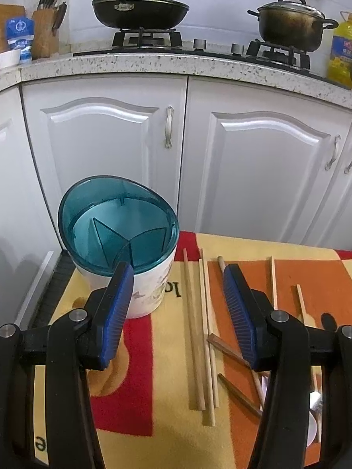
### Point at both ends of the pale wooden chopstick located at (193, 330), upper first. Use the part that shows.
(185, 249) and (201, 410)

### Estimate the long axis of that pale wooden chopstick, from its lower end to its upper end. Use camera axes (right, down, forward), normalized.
x=-0.05, y=-0.71, z=0.71

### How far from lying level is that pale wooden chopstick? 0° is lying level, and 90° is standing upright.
1°

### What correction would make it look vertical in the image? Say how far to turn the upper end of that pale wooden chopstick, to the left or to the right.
Turn it to the right by 6°

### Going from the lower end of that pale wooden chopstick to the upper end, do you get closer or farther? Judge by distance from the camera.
Farther

